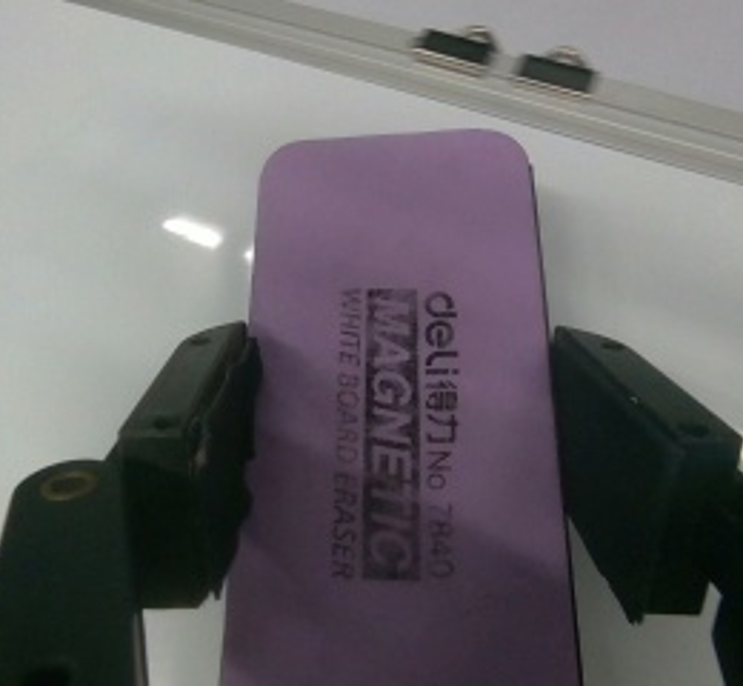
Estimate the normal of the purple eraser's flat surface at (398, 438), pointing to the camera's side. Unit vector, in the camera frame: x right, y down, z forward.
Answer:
x=-0.05, y=-0.30, z=-0.95
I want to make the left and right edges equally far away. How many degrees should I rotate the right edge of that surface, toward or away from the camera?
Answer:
0°
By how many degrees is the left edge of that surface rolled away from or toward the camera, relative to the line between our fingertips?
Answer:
6° away from the camera
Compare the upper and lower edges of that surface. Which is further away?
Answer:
the upper edge
